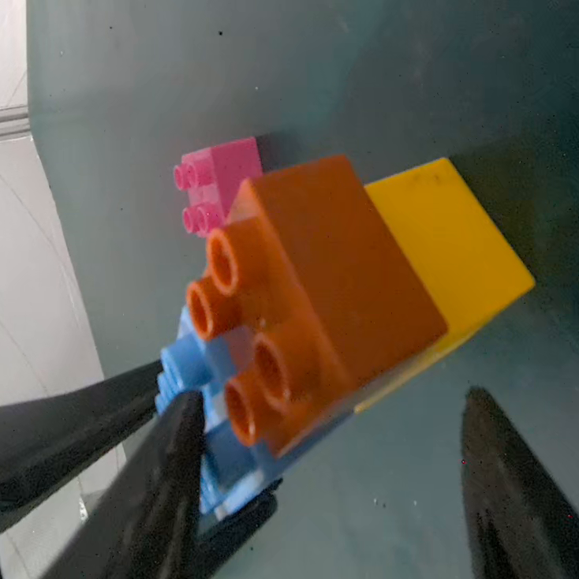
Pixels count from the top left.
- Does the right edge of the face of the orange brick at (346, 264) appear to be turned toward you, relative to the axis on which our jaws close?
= no
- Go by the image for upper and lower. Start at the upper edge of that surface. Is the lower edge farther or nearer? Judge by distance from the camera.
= nearer
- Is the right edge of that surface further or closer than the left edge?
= further
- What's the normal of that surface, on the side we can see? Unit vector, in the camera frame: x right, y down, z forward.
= (0.30, -0.41, -0.86)
